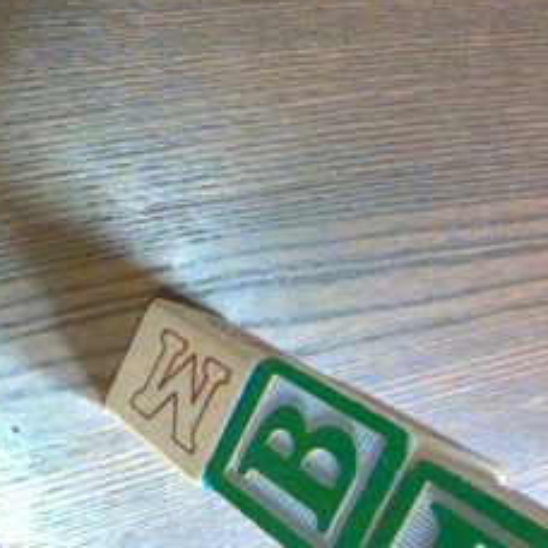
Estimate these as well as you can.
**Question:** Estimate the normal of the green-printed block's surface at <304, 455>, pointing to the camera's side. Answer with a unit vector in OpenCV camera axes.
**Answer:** [-0.46, -0.21, -0.86]

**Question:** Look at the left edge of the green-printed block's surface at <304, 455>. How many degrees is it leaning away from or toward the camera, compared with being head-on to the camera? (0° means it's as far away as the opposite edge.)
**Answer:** away from the camera by 26°

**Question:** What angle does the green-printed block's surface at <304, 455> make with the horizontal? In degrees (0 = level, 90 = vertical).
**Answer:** 83°

